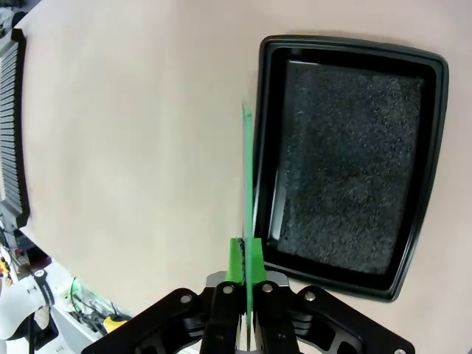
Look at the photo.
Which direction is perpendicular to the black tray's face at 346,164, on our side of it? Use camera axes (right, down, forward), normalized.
(-0.43, 0.19, -0.88)

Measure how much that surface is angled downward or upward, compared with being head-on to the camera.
downward by 8 deg

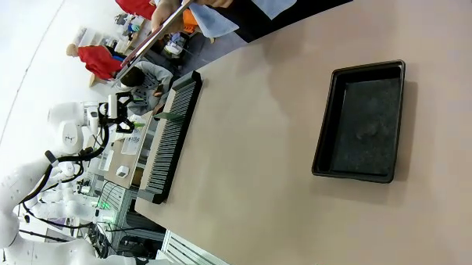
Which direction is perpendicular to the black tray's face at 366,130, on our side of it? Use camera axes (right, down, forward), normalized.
(-0.76, -0.36, -0.54)

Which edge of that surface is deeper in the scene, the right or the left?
the left edge

